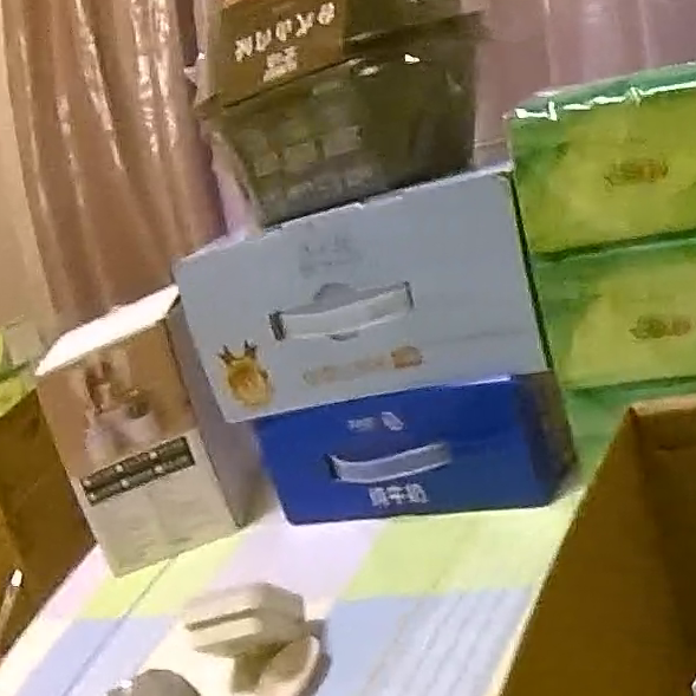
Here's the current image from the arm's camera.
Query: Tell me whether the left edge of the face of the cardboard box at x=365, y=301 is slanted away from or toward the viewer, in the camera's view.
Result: Away
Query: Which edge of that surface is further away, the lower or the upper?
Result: Lower
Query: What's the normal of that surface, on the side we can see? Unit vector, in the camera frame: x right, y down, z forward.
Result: (-0.50, 0.38, -0.78)
